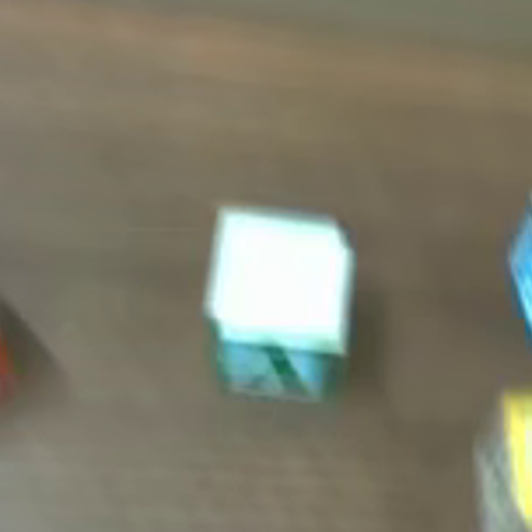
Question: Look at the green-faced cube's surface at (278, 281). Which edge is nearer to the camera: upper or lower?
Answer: lower

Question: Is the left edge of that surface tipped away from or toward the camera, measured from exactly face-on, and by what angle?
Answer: toward by 3 degrees

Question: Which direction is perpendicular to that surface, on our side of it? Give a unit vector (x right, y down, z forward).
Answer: [0.04, -0.52, -0.86]

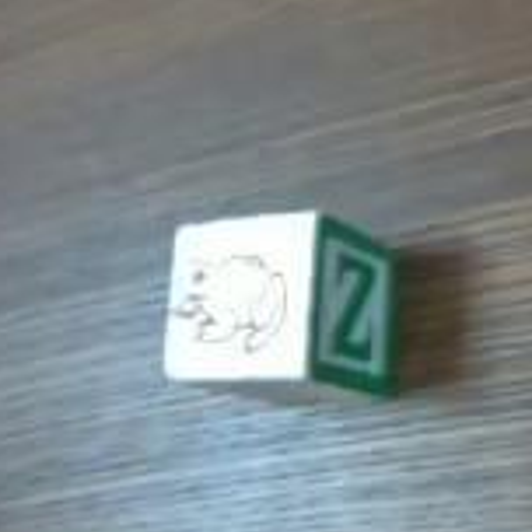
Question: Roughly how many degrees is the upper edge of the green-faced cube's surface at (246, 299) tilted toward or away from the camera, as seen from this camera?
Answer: away by 13 degrees

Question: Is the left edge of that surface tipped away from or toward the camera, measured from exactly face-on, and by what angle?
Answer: away by 35 degrees

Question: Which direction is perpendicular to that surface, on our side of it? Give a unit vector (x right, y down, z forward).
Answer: [-0.55, -0.21, -0.81]

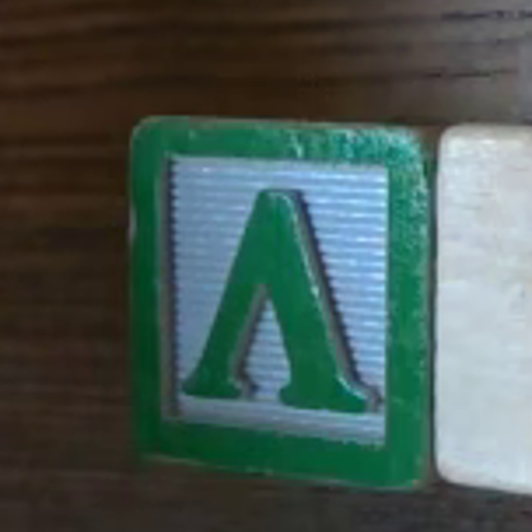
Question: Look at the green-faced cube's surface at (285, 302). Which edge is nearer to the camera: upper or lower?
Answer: upper

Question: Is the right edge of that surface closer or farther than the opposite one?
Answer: closer

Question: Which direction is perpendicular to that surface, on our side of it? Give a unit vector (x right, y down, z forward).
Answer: [-0.69, 0.08, -0.72]

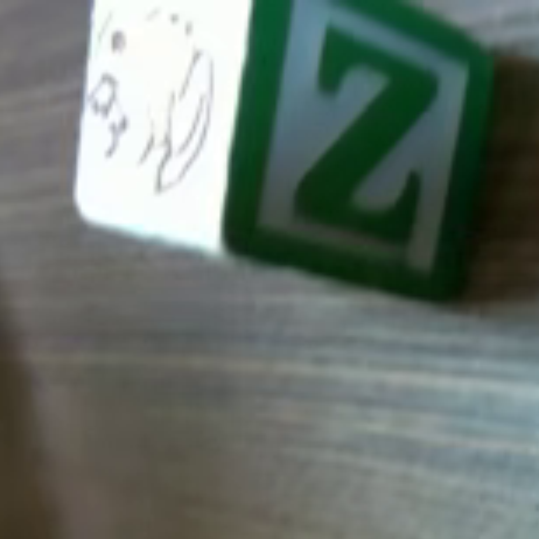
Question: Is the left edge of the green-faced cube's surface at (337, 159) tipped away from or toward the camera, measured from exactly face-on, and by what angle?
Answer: toward by 34 degrees

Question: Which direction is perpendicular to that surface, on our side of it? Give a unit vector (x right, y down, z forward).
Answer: [0.51, 0.11, -0.85]

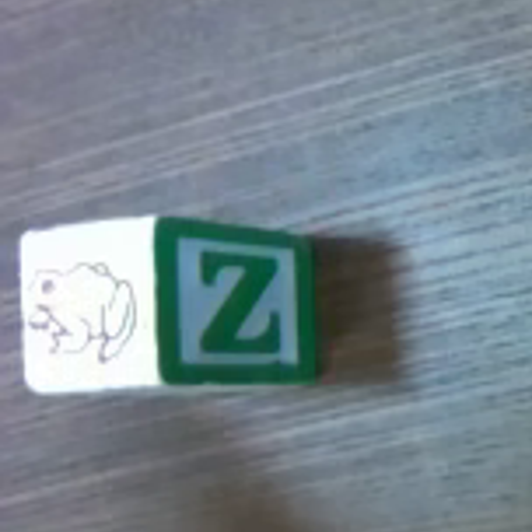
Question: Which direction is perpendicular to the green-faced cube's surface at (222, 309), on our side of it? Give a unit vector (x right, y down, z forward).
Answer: [0.62, -0.09, -0.78]

